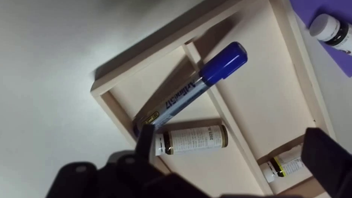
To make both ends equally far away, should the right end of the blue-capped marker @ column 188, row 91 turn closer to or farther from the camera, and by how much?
turn it farther from the camera by 23°
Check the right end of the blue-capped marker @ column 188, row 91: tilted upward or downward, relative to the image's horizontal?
up
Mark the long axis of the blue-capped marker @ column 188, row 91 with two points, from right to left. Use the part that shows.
column 243, row 47 and column 135, row 135
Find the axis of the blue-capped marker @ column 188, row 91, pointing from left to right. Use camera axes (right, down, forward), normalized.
(0.71, -0.58, -0.41)
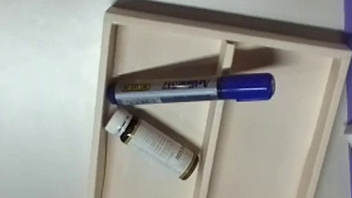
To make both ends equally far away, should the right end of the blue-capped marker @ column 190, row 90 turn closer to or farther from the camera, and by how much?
turn it farther from the camera by 18°
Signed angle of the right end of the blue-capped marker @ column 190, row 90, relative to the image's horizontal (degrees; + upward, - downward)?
3
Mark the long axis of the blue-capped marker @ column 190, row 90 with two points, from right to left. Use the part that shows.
column 274, row 86 and column 107, row 95
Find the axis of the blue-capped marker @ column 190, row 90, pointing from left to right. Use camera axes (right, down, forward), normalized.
(0.94, -0.05, -0.32)
